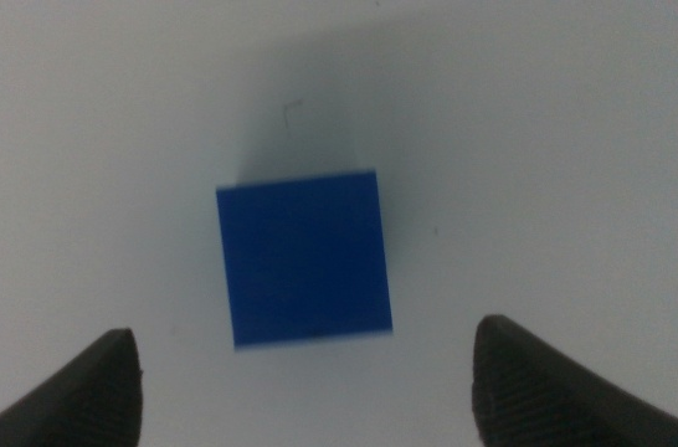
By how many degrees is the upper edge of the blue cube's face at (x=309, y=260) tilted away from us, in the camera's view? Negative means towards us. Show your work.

Normal (right, down, forward): (0.04, 0.02, -1.00)
Result: -5

